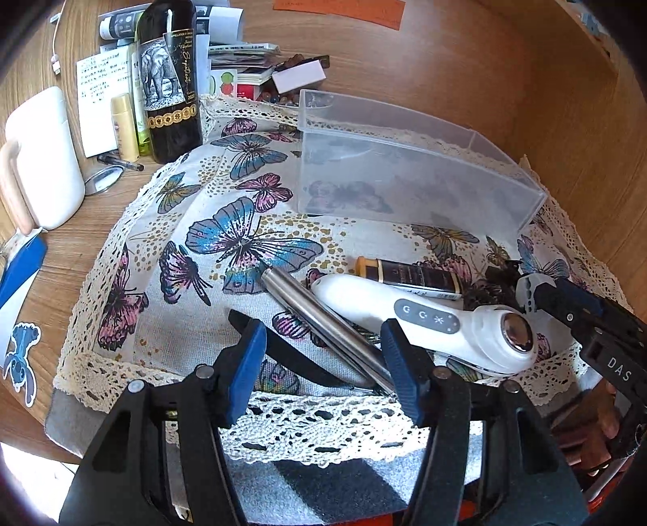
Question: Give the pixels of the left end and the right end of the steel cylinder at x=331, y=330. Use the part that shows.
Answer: x=265, y=269 and x=399, y=387

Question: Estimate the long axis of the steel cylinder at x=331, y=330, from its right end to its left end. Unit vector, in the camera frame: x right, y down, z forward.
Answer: [-0.73, -0.59, 0.35]

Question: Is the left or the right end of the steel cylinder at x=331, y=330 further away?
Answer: Left.

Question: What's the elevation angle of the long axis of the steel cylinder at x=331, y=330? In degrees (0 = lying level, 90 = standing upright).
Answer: 1°.

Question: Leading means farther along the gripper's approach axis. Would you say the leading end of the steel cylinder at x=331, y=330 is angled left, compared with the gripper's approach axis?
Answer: Yes.

